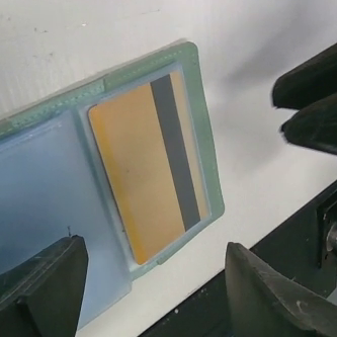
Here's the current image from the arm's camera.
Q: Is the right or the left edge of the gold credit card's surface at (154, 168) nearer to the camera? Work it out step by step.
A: Normal (right, down, forward): (0.69, 0.18, -0.70)
Result: The left edge.
